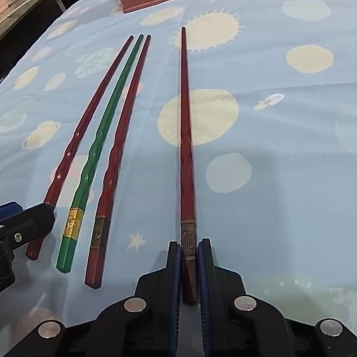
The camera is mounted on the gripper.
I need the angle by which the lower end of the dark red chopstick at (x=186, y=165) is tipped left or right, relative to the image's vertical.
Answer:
right by 2 degrees
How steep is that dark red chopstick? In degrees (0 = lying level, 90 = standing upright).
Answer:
1 degree
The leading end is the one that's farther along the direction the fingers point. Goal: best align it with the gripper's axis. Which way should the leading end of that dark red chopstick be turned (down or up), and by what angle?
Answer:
turn it down by 42 degrees
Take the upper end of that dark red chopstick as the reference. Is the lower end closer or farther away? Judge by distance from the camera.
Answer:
closer
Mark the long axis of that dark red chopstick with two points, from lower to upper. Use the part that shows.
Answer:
(x=191, y=305) and (x=183, y=27)
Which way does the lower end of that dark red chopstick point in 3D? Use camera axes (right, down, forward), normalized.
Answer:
[0.01, 0.83, -0.55]
